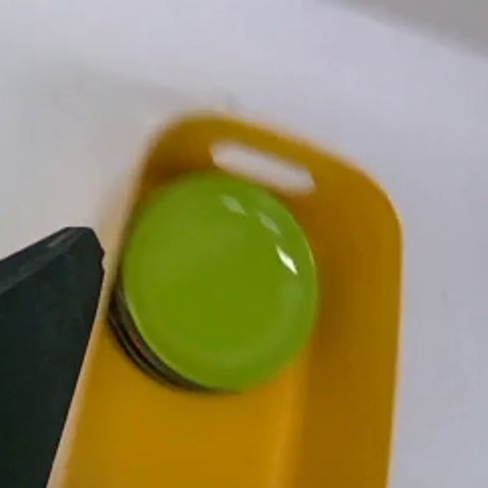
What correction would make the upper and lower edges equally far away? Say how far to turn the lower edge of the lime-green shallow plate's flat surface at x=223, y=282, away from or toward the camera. turn it away from the camera by 9 degrees
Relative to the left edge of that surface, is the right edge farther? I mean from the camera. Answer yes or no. yes
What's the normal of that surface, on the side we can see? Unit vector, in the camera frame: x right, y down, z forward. [0.49, -0.17, -0.85]
